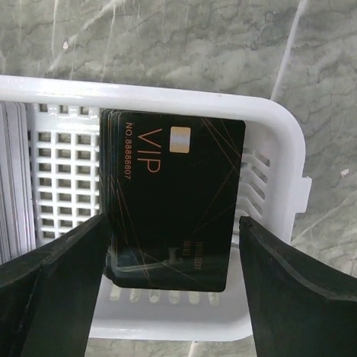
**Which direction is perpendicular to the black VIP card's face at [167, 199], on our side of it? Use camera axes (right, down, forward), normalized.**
[-0.01, 0.27, -0.96]

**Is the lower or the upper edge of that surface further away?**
the lower edge

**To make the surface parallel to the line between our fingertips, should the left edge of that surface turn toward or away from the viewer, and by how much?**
turn it 1 degree away from the viewer

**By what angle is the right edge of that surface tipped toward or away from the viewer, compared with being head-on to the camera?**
3 degrees toward the viewer

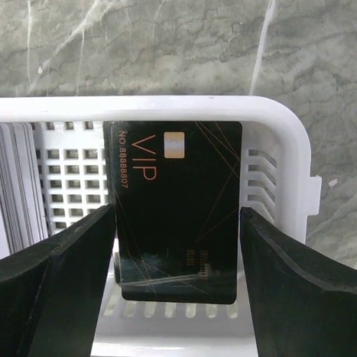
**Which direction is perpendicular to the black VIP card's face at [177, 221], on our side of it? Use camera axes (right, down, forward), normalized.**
[-0.14, 0.20, -0.97]

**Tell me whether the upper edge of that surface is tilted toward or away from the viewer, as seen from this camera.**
toward the viewer

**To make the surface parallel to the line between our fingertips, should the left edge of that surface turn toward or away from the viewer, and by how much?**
turn it 6 degrees toward the viewer

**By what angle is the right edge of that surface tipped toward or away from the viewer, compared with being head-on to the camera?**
9 degrees toward the viewer

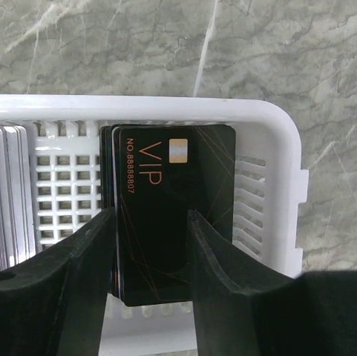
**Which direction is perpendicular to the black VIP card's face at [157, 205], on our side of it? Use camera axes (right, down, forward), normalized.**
[0.23, 0.19, -0.95]

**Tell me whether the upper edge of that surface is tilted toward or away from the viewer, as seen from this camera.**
toward the viewer

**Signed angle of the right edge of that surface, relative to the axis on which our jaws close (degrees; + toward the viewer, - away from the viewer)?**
-11

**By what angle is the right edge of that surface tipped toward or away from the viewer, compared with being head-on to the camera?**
10 degrees away from the viewer

